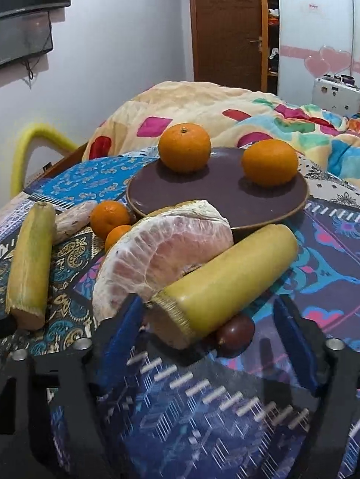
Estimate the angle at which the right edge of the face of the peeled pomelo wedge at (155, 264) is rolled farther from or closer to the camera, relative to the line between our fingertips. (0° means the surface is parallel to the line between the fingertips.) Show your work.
Normal (right, down, forward): x=0.16, y=-0.15, z=-0.98
Line between the fingertips: x=0.99, y=0.00, z=-0.11
Result: 16° farther

